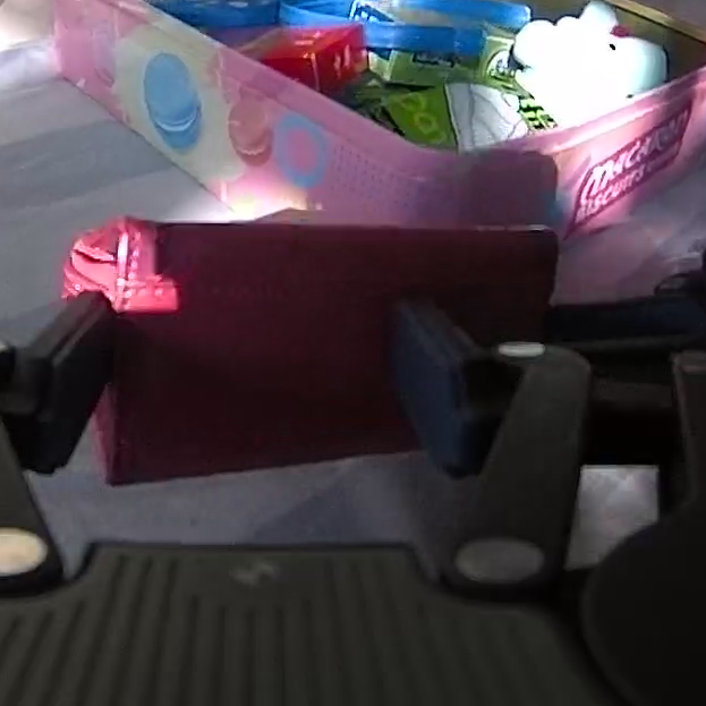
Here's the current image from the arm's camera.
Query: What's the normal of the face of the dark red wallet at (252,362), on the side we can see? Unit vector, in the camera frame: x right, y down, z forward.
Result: (0.34, 0.37, -0.86)
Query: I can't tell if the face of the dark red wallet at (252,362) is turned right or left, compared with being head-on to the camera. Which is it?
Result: right
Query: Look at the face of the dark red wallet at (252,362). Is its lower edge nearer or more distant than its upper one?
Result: more distant
